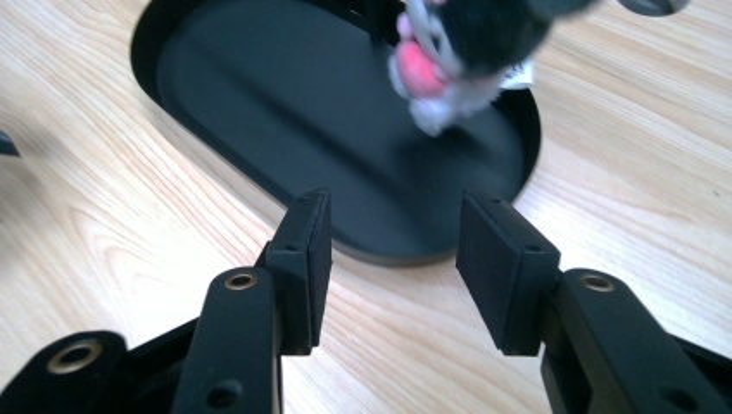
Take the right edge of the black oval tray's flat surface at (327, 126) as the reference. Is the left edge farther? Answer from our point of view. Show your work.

Normal (right, down, forward): [-0.12, -0.33, -0.93]
Result: yes

